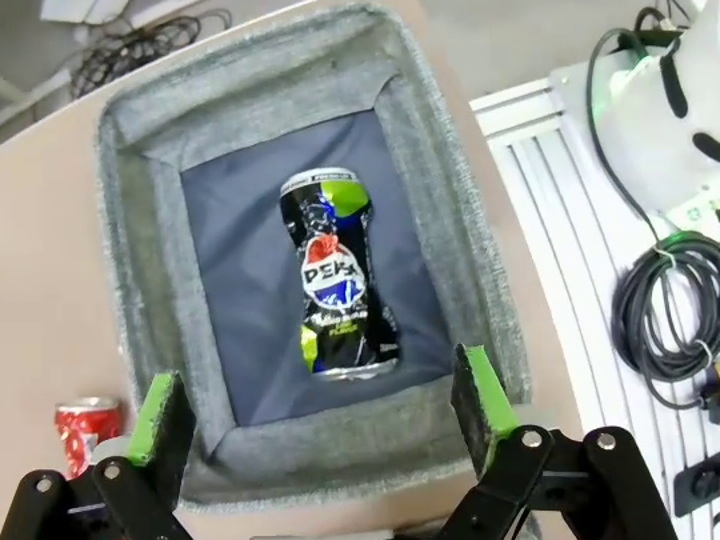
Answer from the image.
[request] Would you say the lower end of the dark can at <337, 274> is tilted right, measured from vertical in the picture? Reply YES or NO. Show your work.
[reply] Ends: lower <355, 380>; upper <317, 168>
Result: YES
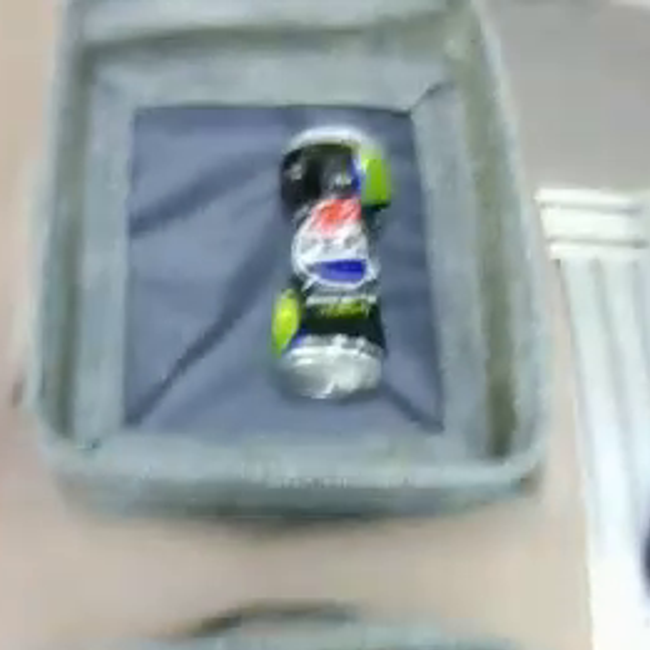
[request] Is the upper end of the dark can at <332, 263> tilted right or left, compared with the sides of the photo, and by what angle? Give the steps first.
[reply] Ends: upper <332, 127>; lower <328, 399>
Result: Right by 1 deg.
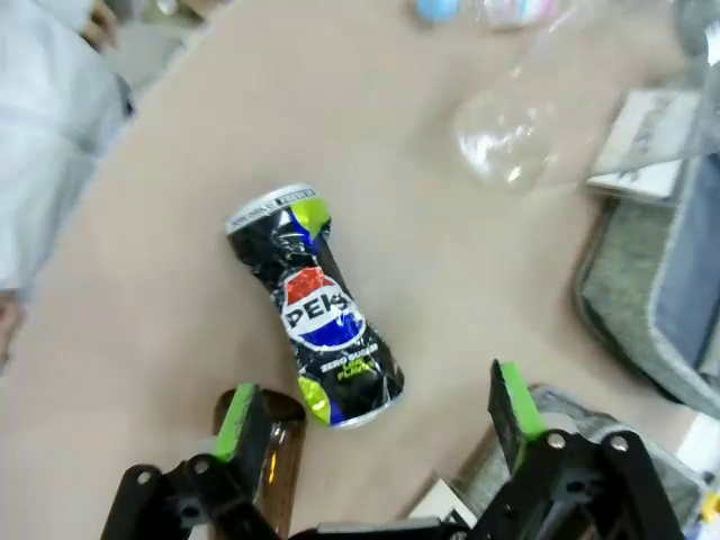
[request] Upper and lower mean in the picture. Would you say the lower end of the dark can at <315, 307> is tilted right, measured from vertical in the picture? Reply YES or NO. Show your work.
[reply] Ends: lower <366, 420>; upper <268, 193>
Result: YES
